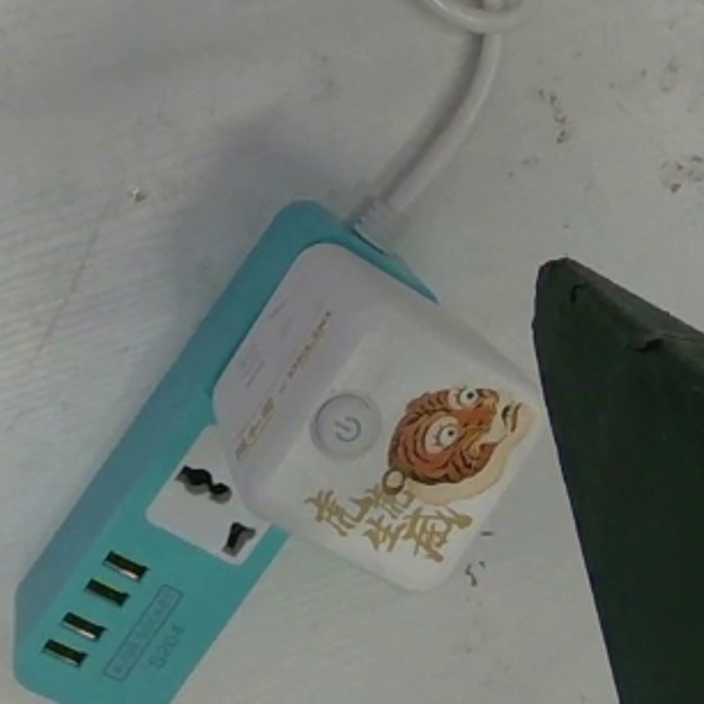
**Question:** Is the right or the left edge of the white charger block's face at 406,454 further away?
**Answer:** right

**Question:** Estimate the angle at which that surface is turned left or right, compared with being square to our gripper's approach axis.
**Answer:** right by 14 deg

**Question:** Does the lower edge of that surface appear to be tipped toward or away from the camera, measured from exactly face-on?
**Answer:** away

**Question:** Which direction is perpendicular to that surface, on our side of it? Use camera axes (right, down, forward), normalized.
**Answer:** [0.24, 0.32, -0.92]

